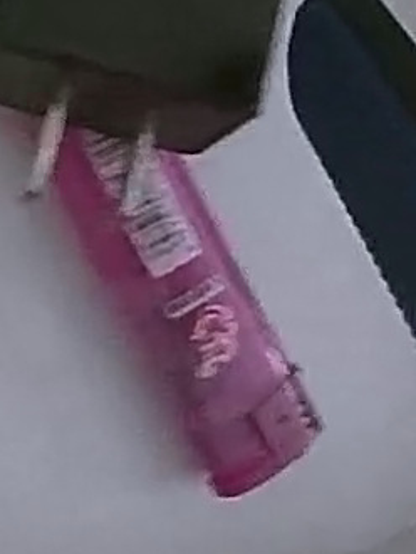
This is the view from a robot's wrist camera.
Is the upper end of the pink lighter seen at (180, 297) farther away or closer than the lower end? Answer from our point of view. Closer
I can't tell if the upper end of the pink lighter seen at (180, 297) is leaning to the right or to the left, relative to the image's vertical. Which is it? Left
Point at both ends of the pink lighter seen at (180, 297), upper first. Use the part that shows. (72, 117) and (287, 471)
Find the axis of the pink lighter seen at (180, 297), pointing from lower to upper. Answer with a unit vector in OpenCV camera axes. [-0.49, -0.82, -0.28]
